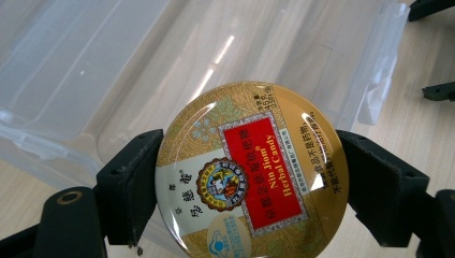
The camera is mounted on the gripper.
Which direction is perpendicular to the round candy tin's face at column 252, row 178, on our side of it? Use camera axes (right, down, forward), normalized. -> (0.03, -0.11, -0.99)
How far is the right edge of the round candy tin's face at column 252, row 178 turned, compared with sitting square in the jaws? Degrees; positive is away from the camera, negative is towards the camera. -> 2
